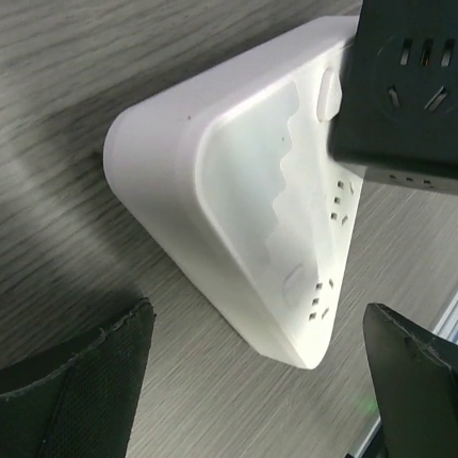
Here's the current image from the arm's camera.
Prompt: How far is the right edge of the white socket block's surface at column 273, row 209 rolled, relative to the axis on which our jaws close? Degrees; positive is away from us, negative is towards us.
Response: 56

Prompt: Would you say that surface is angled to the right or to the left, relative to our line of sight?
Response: right

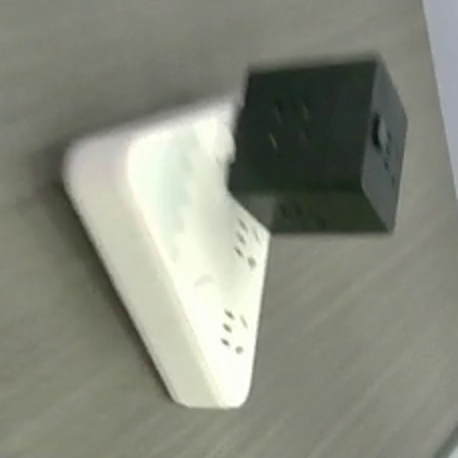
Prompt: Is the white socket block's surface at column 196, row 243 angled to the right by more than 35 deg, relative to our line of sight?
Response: yep

